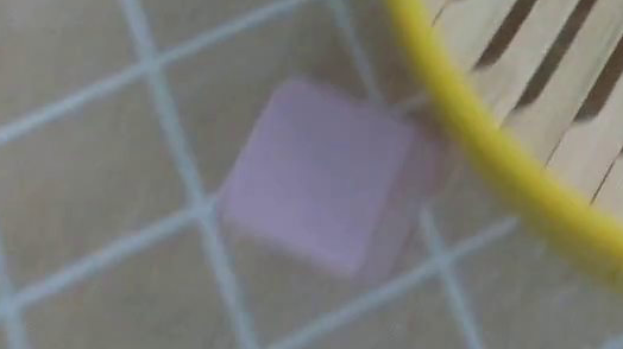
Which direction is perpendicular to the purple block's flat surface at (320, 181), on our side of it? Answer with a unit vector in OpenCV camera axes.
x=-0.25, y=-0.20, z=-0.95
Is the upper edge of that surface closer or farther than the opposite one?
Farther
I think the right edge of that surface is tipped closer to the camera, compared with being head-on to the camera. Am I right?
Yes
